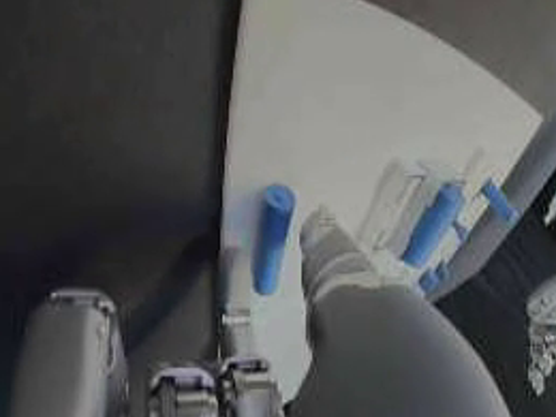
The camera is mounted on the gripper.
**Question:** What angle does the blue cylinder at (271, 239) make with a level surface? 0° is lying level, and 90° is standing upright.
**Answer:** 2 deg.

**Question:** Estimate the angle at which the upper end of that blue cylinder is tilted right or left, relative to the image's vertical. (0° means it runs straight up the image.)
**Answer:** 9 deg right.

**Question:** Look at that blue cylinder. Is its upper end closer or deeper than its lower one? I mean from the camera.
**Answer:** Closer.

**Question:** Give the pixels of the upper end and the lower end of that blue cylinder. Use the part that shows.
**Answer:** (280, 184) and (262, 294)

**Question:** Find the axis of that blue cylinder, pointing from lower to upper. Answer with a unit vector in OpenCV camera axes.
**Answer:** x=0.17, y=-0.80, z=-0.57

